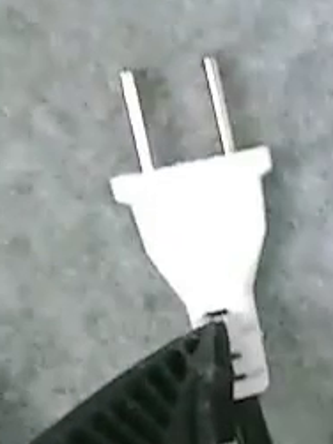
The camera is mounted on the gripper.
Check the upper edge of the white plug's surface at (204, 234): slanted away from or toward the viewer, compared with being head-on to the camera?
toward
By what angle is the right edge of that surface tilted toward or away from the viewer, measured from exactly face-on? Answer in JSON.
{"direction": "away", "degrees": 4}
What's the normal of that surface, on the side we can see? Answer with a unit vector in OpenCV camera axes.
[0.03, 0.25, -0.97]
